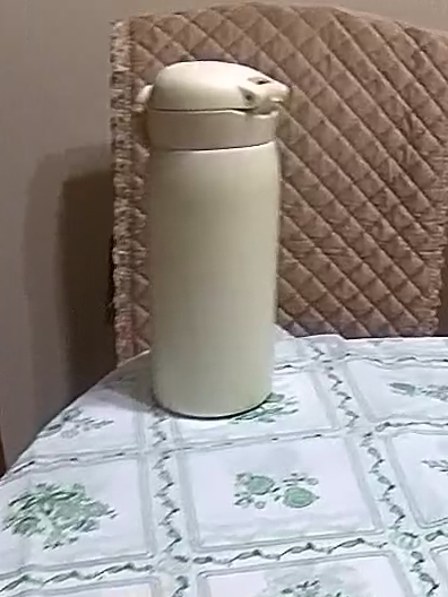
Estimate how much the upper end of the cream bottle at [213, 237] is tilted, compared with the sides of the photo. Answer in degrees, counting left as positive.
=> -1
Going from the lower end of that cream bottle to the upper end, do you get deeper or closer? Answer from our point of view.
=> Closer.
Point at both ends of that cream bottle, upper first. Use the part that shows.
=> [220, 59] and [211, 418]
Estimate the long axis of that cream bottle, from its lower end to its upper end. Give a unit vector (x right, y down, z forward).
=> (0.00, -0.93, -0.36)
